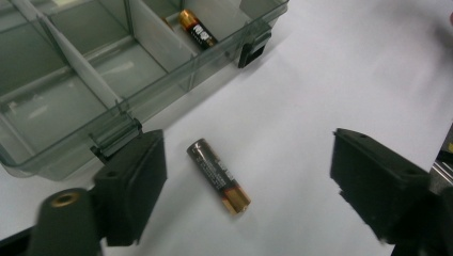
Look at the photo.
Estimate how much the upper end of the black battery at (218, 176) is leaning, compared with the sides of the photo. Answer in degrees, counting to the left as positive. 35
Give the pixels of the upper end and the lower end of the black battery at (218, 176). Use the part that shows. (194, 142) and (243, 211)
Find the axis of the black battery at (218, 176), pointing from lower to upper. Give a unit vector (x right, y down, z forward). (-0.59, -0.78, 0.19)
